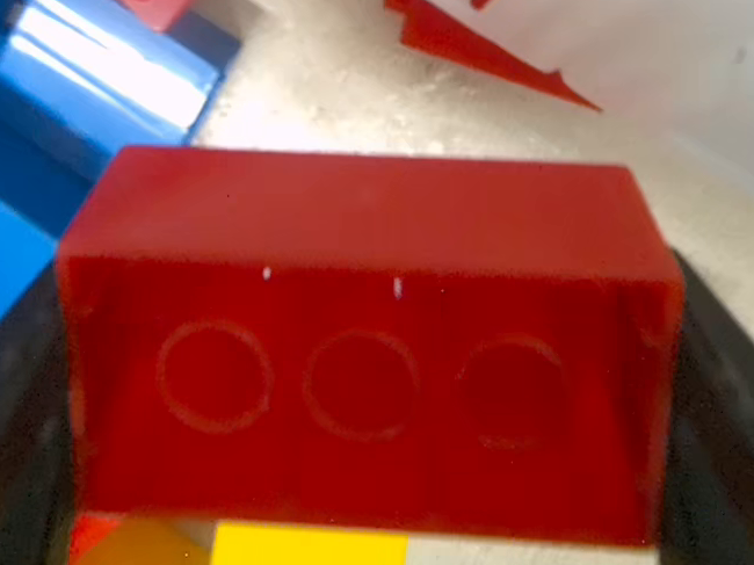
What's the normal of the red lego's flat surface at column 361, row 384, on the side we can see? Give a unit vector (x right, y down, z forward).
[-0.04, 0.49, -0.87]
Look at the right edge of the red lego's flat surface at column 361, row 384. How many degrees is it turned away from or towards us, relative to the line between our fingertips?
towards us by 3°
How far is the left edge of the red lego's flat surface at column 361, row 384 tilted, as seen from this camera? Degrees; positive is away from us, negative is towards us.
4
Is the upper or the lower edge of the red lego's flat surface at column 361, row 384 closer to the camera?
the upper edge
